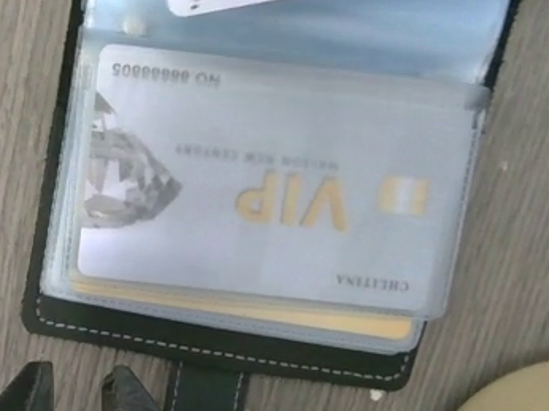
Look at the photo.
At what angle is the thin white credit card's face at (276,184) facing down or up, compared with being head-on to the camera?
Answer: 2° down
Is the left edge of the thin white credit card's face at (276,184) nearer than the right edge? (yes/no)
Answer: Yes
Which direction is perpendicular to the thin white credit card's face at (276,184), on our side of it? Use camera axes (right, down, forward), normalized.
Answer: x=0.26, y=0.06, z=-0.96
